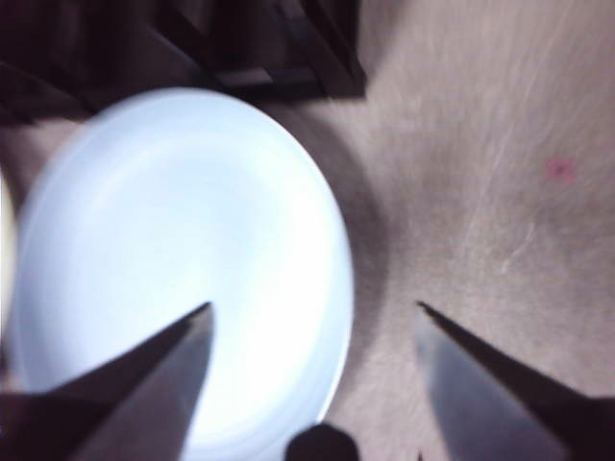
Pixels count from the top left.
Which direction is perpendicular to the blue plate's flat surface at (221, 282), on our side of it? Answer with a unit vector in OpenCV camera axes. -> [-0.38, -0.10, -0.92]
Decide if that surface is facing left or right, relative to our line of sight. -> Left
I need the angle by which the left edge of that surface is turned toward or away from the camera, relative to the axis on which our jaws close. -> Away by 22 degrees
